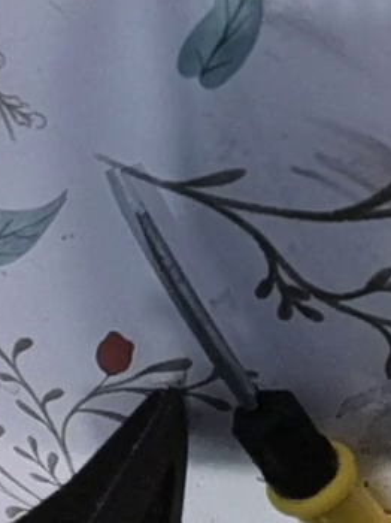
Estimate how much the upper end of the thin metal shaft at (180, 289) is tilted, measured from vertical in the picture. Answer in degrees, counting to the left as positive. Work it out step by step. Ends: upper (113, 167); lower (254, 407)
Result: 30
